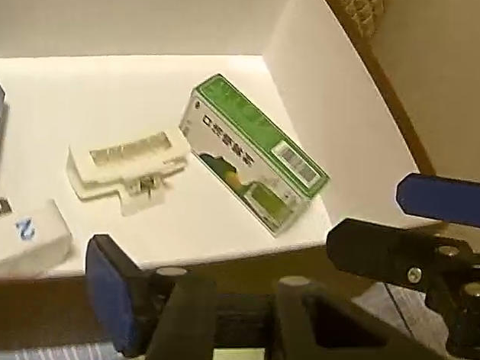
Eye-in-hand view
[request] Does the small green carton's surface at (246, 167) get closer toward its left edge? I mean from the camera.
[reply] nope
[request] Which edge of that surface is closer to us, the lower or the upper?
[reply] the upper edge
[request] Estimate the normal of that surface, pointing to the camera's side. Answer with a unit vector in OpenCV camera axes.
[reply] x=-0.59, y=0.50, z=-0.64
